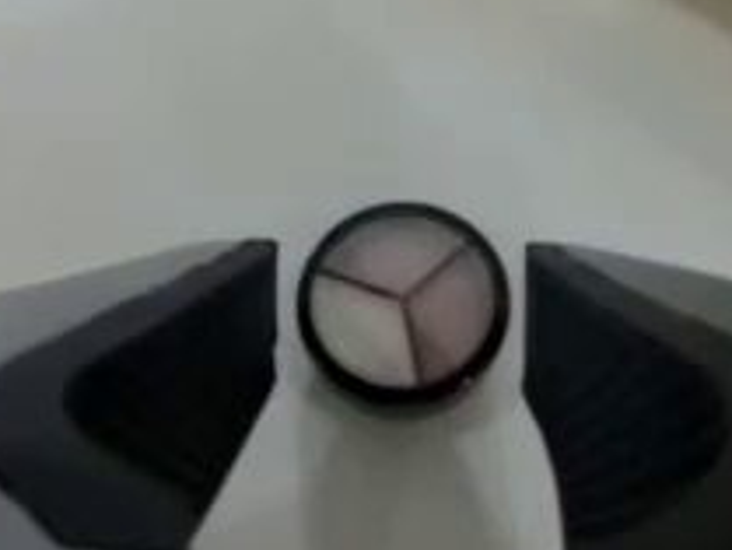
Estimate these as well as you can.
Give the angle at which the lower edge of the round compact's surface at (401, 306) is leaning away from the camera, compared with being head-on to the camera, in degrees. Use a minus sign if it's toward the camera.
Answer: -17
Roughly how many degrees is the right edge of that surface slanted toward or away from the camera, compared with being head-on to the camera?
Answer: 1° toward
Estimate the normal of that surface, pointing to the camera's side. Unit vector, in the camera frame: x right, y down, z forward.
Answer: x=-0.07, y=-0.35, z=-0.93
